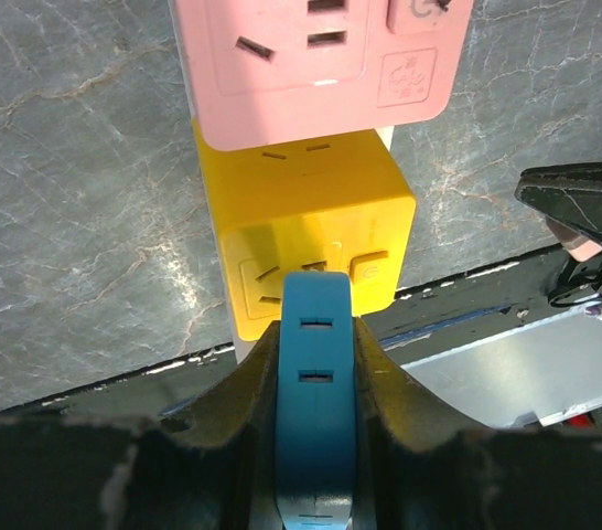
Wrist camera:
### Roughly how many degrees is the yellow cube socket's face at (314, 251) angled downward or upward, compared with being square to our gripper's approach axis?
2° up.

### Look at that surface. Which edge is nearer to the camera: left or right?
Left.

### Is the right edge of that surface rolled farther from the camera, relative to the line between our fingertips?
Yes.

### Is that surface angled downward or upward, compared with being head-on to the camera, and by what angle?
47° down.

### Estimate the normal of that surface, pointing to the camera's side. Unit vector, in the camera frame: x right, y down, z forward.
x=0.25, y=0.72, z=-0.65

